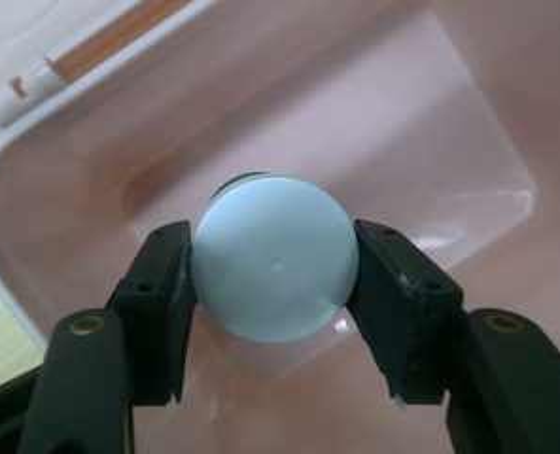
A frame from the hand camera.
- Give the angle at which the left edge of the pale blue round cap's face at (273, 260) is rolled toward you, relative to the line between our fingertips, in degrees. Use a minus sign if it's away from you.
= 2
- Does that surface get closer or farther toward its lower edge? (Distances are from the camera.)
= farther
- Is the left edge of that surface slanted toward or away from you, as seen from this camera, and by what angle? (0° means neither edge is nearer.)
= toward by 7 deg
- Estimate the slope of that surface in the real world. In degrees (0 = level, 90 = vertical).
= 2 deg
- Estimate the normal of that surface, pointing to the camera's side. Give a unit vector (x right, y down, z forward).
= [0.14, 0.14, -0.98]
